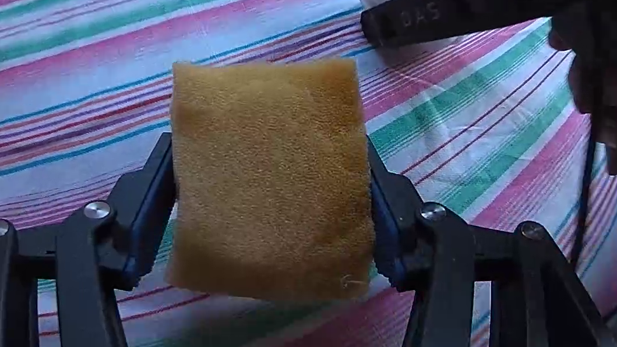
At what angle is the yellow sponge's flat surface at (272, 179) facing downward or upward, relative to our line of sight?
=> Up by 4°
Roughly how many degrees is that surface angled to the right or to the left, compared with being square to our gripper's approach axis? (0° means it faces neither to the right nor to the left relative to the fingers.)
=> Left by 1°
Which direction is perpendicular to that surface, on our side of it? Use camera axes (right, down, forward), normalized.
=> x=0.13, y=-0.09, z=-0.99
